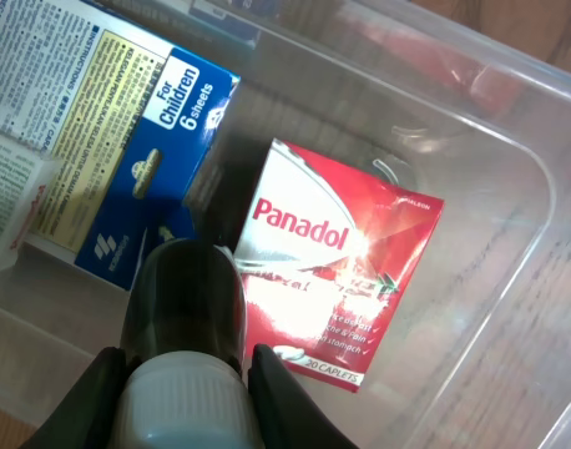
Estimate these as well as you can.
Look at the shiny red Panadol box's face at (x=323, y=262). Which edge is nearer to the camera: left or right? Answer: the left edge
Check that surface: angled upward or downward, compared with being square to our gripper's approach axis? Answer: upward
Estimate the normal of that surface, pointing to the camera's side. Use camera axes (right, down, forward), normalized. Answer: (0.28, 0.09, -0.95)
